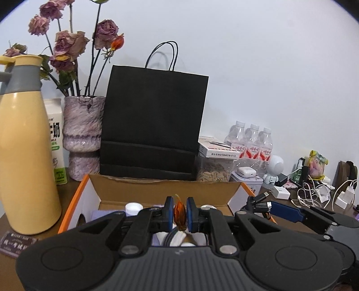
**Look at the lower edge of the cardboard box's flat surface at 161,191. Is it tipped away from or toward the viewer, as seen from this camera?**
Away.

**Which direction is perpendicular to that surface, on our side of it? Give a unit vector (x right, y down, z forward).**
x=0.18, y=0.36, z=-0.92

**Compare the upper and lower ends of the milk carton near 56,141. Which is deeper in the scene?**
Lower.

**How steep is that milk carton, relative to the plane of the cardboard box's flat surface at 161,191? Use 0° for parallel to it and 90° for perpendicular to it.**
7°.

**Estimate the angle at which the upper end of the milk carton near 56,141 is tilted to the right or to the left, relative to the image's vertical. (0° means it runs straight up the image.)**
Left by 4°.

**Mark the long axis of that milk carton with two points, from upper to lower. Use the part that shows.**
55,97 and 62,184

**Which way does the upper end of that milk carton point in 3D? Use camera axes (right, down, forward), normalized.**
x=0.10, y=-0.97, z=-0.23

